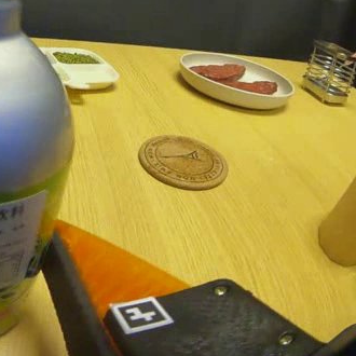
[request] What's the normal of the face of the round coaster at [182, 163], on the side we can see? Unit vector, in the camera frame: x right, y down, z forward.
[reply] (0.33, -0.76, -0.56)
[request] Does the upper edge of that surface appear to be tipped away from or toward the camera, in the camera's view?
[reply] Away
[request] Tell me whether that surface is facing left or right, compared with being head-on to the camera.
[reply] Right
